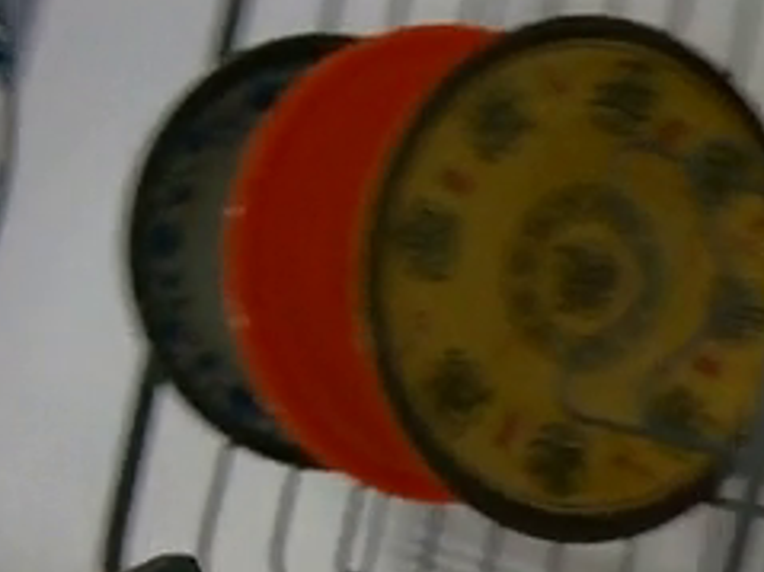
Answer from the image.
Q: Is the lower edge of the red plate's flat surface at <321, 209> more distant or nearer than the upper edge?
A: Nearer.
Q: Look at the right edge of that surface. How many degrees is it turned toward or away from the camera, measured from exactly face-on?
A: Away by 6 degrees.
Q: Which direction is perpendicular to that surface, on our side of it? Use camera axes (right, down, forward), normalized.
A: (0.15, -0.19, -0.97)
